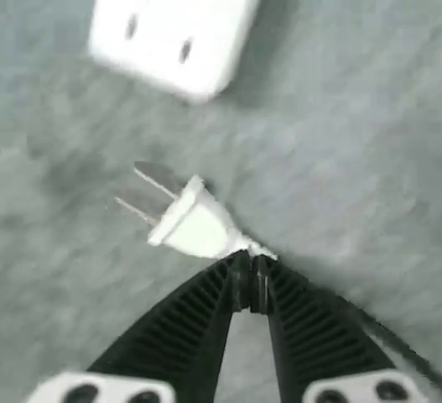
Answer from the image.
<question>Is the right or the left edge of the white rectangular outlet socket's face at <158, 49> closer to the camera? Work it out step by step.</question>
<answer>Normal (right, down, forward): [-0.22, 0.45, -0.87]
Result: right</answer>
